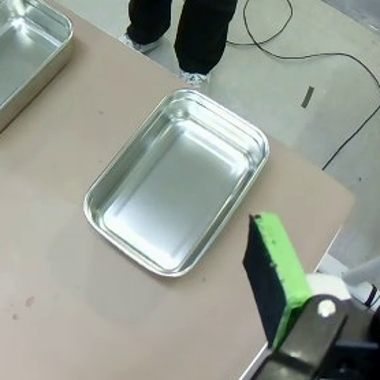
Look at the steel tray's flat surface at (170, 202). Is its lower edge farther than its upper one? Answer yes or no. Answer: no
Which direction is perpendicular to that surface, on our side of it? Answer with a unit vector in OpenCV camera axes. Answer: [0.13, -0.30, -0.95]
